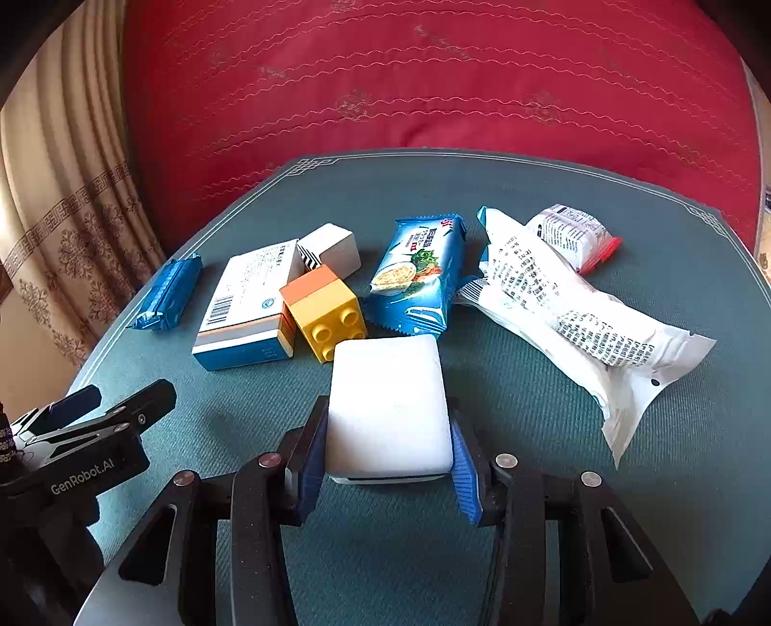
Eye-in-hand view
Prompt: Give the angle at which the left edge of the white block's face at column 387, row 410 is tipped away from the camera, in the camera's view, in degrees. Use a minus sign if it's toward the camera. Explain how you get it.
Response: Normal (right, down, forward): [-0.13, -0.67, -0.73]
Result: 8

